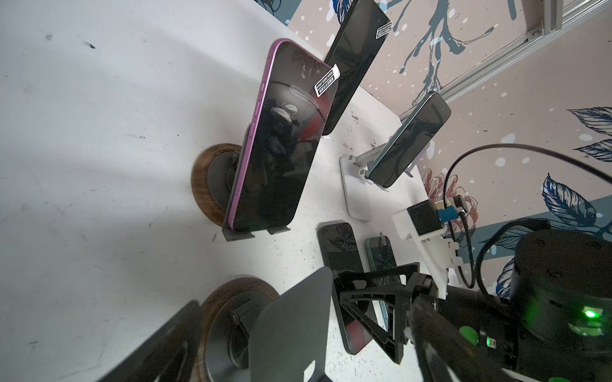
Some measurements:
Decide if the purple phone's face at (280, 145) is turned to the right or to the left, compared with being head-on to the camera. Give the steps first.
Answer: Normal (right, down, forward): [0.64, 0.43, -0.63]
Result: right
